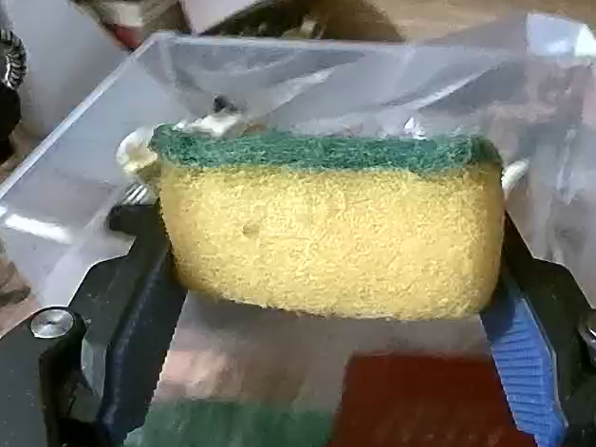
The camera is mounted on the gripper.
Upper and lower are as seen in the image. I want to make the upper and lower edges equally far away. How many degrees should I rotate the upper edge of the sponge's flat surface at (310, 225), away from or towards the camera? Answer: turn it away from the camera by 7°
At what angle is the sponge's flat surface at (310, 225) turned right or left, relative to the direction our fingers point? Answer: left by 20°
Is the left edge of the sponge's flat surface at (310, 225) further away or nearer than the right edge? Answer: further away
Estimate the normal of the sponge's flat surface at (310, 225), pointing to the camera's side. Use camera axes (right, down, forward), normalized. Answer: (-0.36, 0.11, -0.93)
